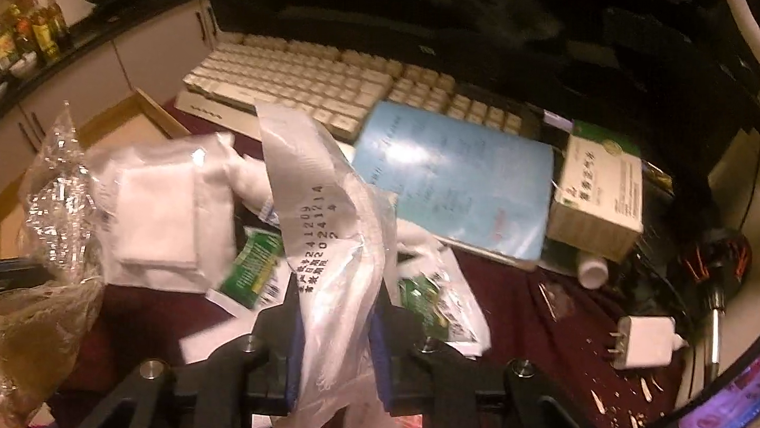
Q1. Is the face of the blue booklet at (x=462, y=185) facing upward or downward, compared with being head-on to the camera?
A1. up

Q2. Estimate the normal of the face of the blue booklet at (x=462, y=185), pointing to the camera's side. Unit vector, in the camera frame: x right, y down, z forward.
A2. [-0.13, -0.36, -0.93]

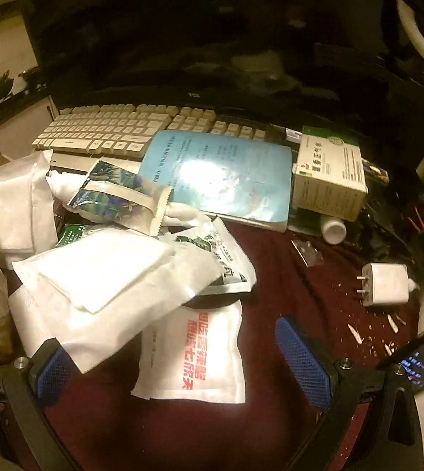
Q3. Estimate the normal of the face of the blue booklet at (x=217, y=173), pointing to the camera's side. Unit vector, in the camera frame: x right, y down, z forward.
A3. [-0.08, -0.33, -0.94]

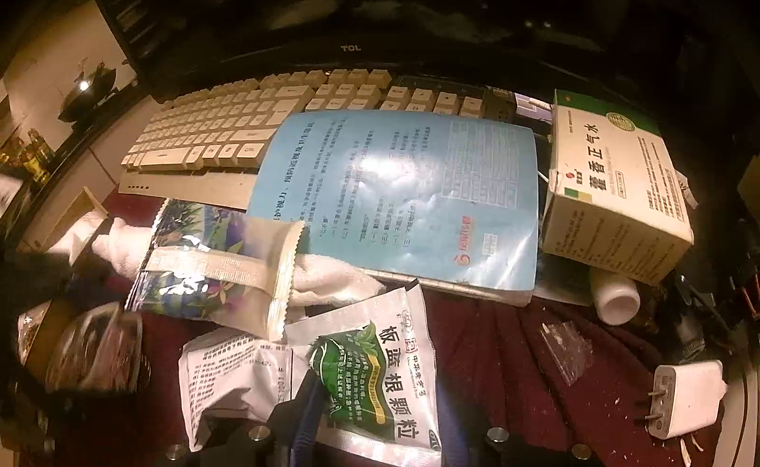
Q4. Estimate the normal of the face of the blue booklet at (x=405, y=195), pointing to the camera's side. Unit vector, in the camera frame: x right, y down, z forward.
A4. [-0.21, -0.35, -0.91]

